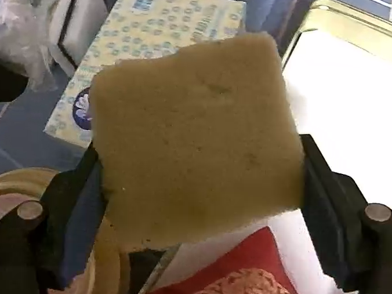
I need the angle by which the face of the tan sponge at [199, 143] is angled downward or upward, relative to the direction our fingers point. 33 degrees upward
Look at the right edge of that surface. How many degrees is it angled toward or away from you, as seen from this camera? 1 degree toward me
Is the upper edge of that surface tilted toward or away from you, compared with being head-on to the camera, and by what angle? 3 degrees away from me
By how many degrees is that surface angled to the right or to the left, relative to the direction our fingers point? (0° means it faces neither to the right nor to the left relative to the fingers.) 0 degrees
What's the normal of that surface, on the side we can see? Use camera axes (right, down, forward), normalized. [-0.02, -0.04, -1.00]
